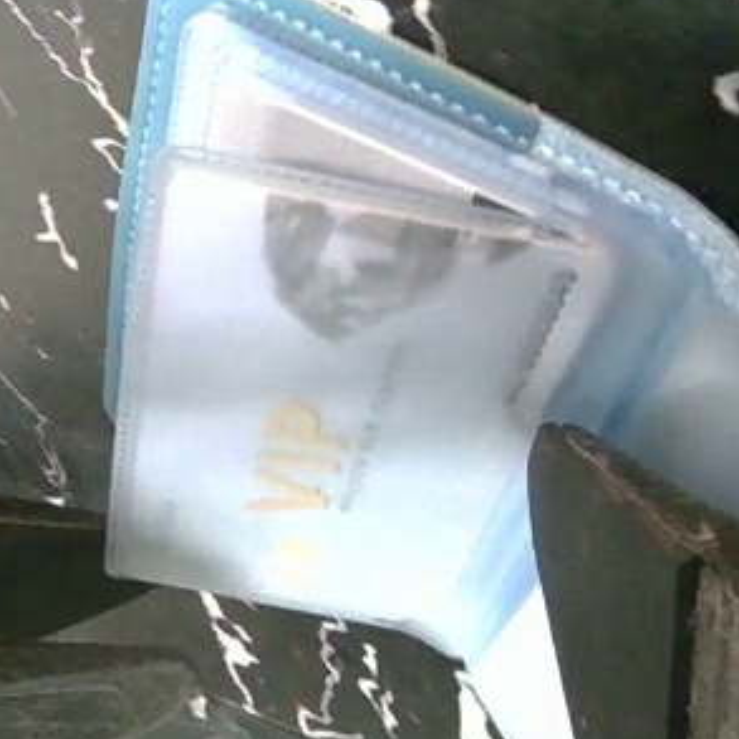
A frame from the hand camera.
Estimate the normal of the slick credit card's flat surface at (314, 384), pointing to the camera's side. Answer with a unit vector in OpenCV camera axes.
(-0.04, 0.67, -0.75)
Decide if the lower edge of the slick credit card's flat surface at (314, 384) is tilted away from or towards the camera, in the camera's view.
away
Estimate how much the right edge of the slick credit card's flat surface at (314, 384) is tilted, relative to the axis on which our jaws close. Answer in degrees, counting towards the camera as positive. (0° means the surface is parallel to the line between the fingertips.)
7
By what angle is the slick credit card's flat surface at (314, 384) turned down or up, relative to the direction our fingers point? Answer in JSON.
{"direction": "up", "degrees": 11}
